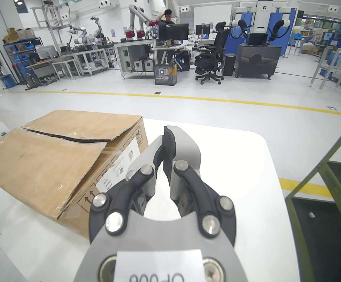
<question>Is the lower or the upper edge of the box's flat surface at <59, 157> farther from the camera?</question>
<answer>upper</answer>
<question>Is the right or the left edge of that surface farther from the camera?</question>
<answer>left</answer>
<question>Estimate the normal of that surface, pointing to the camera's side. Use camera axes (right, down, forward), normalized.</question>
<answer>[-0.08, -0.75, -0.65]</answer>
